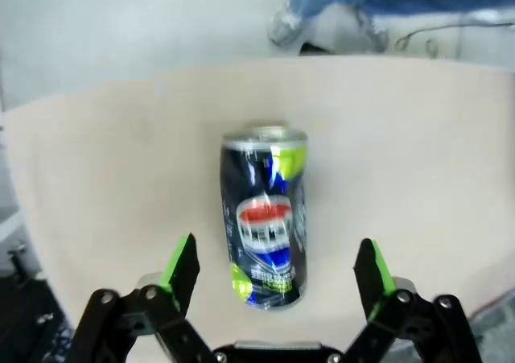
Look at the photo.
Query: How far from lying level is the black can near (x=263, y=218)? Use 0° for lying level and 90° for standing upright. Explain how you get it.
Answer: Ends: upper (x=256, y=127); lower (x=270, y=308)
Axis, lower to upper (right, down, forward): x=-0.08, y=-0.95, z=-0.30
Up: x=0.07, y=0.32, z=-0.95
Result: 1°.
